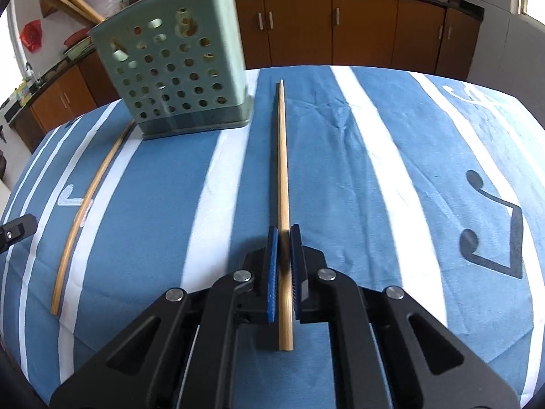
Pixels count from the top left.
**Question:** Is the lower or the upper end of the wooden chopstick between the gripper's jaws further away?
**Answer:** the upper end

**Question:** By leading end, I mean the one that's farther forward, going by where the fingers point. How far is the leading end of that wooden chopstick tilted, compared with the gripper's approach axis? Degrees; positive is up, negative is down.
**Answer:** 36

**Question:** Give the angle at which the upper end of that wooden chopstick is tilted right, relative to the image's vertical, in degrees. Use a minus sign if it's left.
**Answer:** -1

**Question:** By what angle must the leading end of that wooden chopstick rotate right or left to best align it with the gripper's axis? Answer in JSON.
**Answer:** {"turn": "right", "degrees": 1}

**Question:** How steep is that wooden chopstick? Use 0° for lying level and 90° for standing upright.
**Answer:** 1°

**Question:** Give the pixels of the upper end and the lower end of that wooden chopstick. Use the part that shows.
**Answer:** (281, 80) and (286, 350)

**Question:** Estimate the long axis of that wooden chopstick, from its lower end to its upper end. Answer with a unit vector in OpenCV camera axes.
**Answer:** [0.01, -0.85, 0.53]

